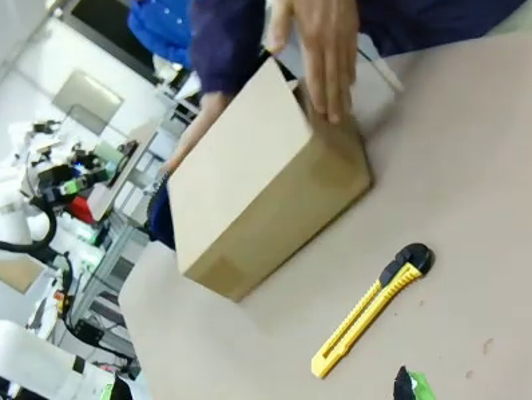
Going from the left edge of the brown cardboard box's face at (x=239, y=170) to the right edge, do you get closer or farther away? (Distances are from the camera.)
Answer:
Closer.
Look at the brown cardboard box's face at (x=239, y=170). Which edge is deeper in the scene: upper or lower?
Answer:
Upper.
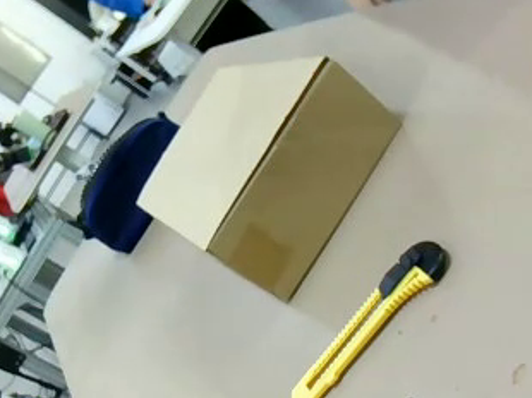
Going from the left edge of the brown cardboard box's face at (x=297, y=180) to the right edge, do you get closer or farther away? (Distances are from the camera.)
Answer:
Farther away.
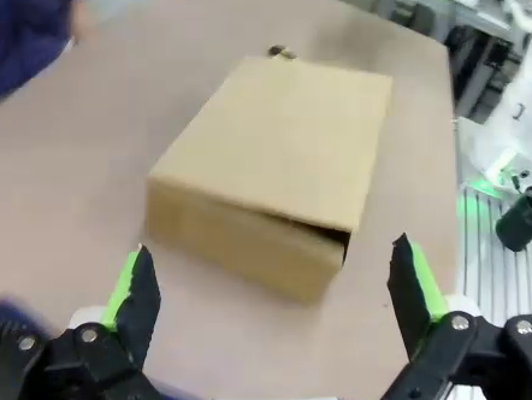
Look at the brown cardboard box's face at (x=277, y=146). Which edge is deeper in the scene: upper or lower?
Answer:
Upper.
